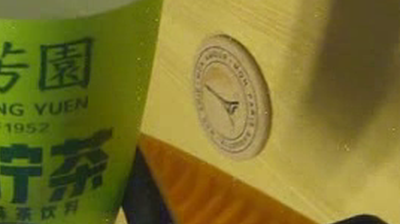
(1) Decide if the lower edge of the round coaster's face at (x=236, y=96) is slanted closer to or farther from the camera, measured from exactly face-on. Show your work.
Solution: Normal (right, down, forward): x=-0.84, y=0.31, z=-0.44
Result: farther from the camera
